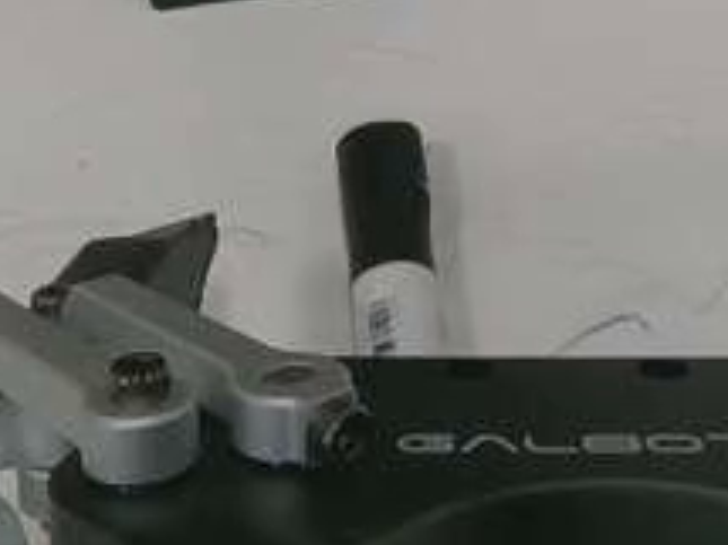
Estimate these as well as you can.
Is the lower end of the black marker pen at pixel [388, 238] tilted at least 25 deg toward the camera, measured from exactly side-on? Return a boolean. True
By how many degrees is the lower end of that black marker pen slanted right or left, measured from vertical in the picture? 7 deg right.
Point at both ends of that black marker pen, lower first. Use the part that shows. [404, 358] and [373, 123]
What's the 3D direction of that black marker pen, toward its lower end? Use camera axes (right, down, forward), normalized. x=0.10, y=0.81, z=-0.58
